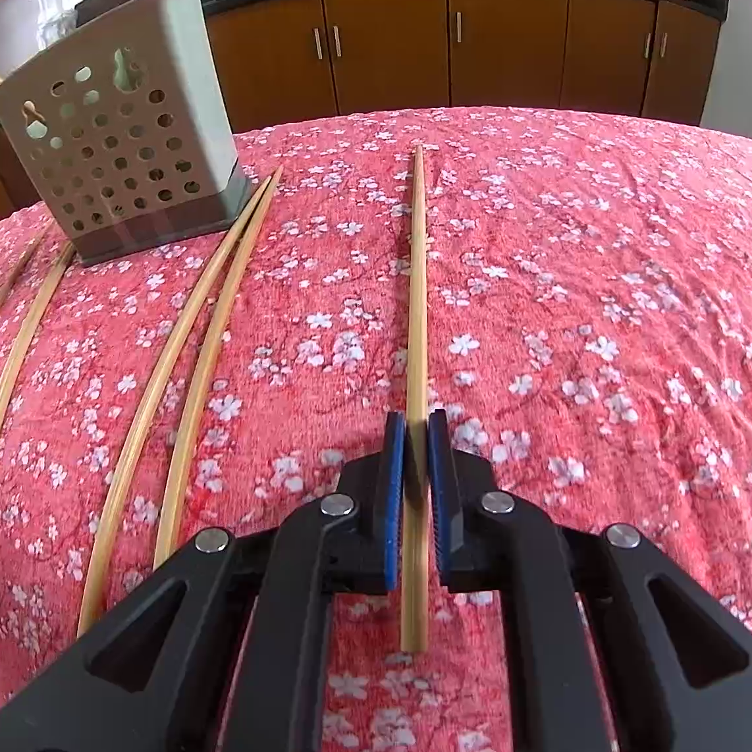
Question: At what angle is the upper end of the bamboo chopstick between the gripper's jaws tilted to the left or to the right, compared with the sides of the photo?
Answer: 1 degree right

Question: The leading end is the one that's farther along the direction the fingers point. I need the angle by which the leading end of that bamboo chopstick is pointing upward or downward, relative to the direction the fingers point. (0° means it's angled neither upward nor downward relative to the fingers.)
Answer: 35 degrees up

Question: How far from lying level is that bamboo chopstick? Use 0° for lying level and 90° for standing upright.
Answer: 0 degrees

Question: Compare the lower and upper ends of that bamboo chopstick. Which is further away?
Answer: upper

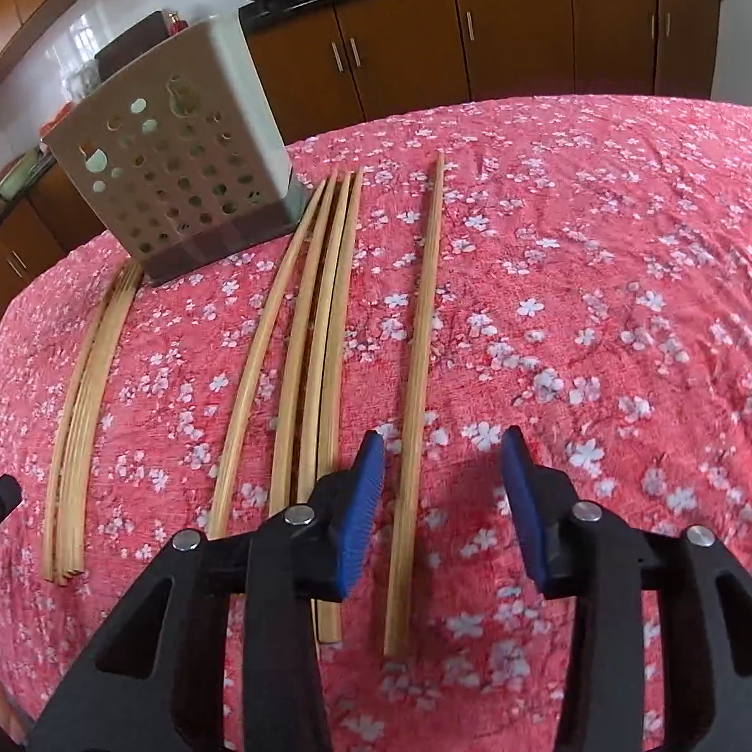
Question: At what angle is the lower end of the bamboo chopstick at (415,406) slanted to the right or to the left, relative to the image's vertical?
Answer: 5 degrees left

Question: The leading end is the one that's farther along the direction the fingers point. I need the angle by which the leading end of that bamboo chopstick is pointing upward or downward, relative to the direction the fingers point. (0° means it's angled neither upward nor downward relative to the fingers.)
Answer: 40 degrees up

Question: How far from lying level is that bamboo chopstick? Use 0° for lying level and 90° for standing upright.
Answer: 0 degrees

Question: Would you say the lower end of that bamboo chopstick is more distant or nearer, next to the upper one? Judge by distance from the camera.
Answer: nearer

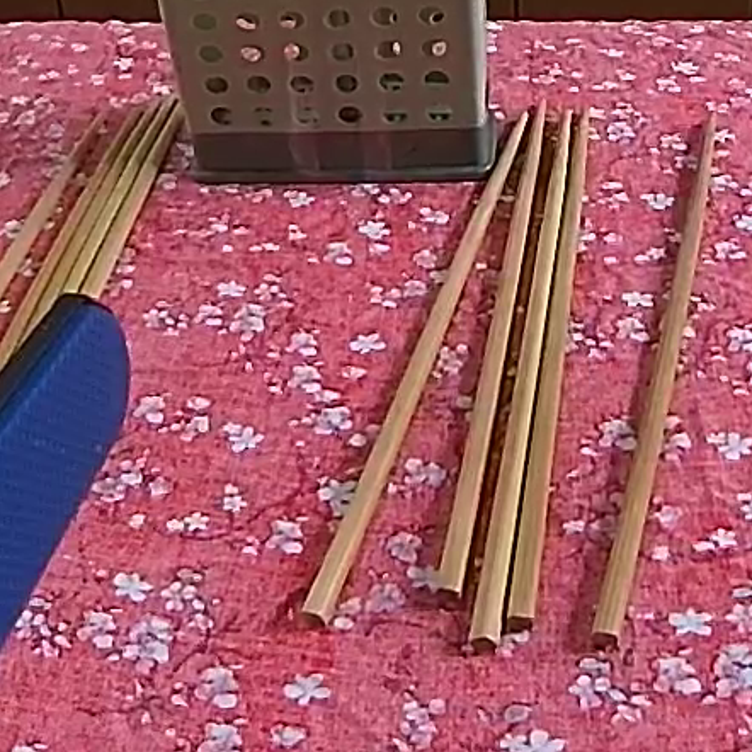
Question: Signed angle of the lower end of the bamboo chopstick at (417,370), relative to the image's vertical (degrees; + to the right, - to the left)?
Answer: -22

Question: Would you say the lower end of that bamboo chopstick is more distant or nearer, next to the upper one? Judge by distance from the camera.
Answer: nearer

